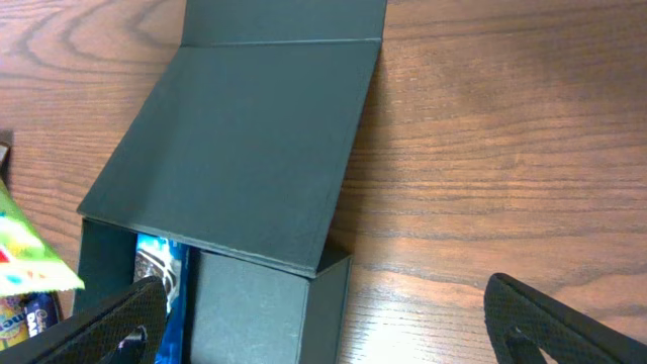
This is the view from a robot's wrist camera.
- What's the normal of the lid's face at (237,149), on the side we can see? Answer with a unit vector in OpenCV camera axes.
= [-0.27, -0.46, -0.85]
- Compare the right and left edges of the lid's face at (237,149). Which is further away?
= The left edge
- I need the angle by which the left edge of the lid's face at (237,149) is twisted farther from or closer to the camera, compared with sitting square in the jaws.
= 16 degrees farther from the camera
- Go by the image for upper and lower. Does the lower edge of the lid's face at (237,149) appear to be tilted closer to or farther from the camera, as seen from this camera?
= Closer to the camera
